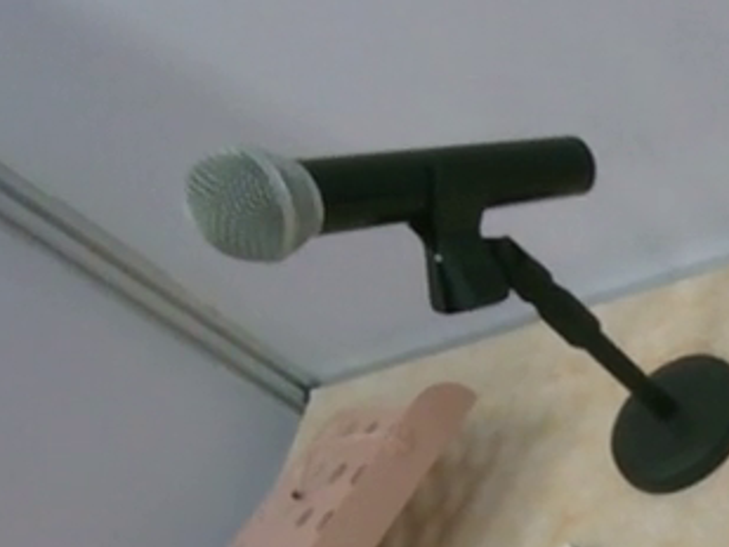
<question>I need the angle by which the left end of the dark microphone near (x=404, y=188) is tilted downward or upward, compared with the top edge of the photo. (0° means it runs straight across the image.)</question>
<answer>Downward by 7°.</answer>
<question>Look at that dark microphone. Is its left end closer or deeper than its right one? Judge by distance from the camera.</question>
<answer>Closer.</answer>
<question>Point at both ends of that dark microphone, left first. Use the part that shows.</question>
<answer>(x=191, y=214) and (x=594, y=164)</answer>
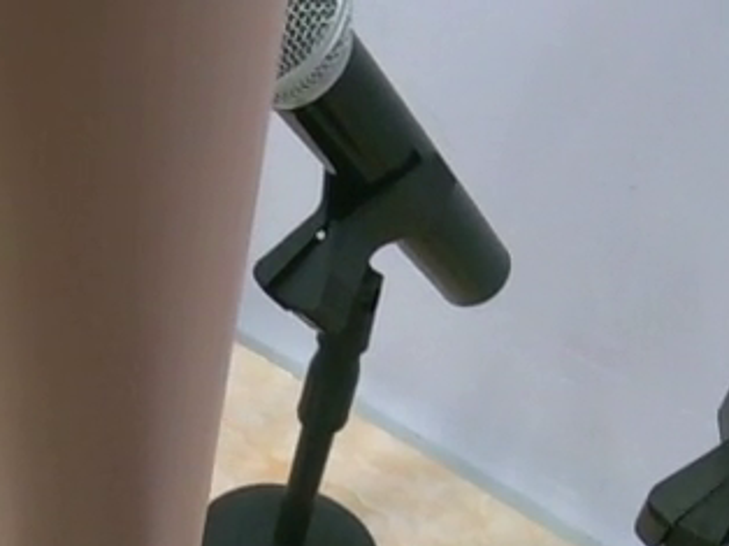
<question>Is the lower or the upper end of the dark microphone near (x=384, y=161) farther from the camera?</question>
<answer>The lower end.</answer>
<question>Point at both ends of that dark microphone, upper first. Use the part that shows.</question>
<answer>(x=270, y=22) and (x=494, y=294)</answer>
